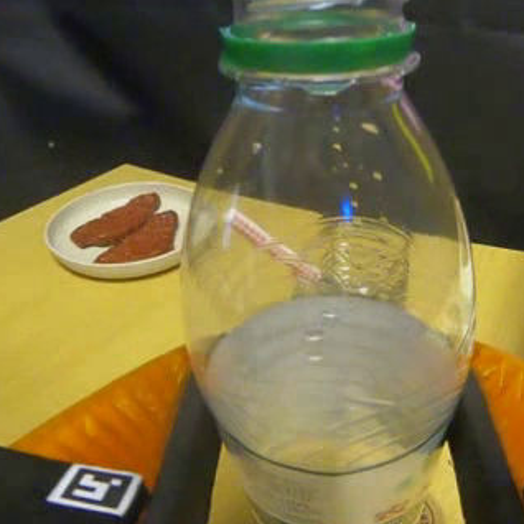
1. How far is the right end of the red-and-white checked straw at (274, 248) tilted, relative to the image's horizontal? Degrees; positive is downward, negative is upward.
36
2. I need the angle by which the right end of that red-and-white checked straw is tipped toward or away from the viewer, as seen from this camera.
Toward by 4 deg.
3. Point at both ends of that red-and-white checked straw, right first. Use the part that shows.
(318, 279) and (230, 215)
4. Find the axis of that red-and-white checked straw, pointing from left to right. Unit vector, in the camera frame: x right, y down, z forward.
[0.76, 0.65, -0.06]
